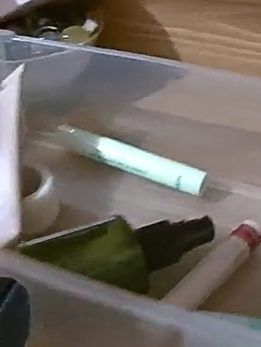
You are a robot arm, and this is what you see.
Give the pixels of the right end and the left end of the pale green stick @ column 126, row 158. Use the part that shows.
column 205, row 188 and column 48, row 129
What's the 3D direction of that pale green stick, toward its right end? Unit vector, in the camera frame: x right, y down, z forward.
[0.85, 0.33, -0.40]
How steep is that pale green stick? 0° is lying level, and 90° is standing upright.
1 deg
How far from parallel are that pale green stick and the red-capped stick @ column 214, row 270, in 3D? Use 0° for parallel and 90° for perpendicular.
75 deg
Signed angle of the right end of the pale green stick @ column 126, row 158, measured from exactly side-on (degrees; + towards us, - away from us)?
26
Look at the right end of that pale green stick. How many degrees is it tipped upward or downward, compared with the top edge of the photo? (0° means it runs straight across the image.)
21 deg downward
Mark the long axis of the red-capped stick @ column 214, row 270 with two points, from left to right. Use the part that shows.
column 171, row 311 and column 257, row 227
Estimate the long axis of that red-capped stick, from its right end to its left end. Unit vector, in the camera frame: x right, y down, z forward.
[-0.72, 0.51, -0.47]
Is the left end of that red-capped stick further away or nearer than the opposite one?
Nearer
